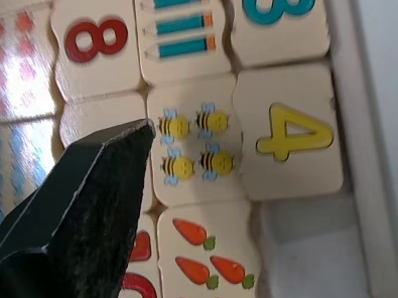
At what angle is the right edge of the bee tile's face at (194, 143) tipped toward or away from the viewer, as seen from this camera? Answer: 16° toward the viewer
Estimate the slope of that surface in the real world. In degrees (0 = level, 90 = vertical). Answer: 2°
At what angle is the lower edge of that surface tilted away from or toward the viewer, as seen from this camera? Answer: 2° toward the viewer
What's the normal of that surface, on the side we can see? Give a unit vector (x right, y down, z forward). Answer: (-0.27, -0.02, -0.96)
